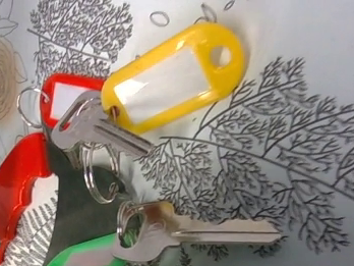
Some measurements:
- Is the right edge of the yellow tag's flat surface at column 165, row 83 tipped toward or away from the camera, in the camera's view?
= toward
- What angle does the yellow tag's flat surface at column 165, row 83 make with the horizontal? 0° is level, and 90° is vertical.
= 25 degrees
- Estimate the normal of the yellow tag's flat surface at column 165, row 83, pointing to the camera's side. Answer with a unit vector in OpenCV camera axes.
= x=-0.36, y=0.34, z=-0.87
